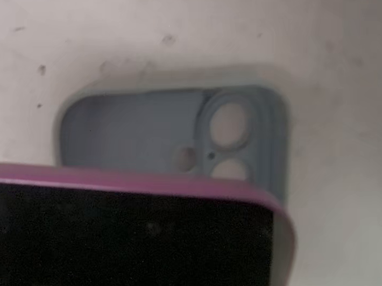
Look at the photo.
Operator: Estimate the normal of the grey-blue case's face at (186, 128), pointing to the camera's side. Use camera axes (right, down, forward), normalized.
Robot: [0.33, 0.12, -0.94]
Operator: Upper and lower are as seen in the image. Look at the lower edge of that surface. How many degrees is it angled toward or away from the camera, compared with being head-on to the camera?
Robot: 5 degrees away
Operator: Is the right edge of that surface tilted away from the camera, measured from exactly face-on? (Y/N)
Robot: Y
